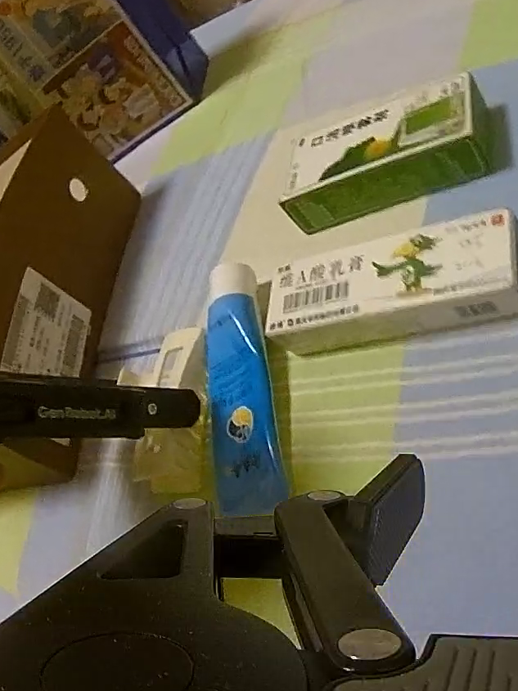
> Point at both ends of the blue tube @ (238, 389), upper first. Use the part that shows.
(231, 263) and (254, 515)
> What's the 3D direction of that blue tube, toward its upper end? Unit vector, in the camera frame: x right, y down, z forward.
[-0.08, -0.90, 0.43]
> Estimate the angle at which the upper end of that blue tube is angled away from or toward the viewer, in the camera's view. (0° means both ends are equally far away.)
away by 22°
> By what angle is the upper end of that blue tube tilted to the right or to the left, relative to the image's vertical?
left by 5°
